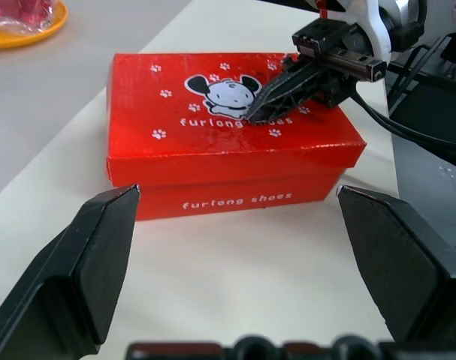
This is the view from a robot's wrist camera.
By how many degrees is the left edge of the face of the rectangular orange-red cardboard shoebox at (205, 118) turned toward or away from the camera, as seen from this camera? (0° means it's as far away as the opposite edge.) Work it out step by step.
Normal (right, down, forward): [0.13, -0.63, -0.77]
Result: Toward by 7 degrees.

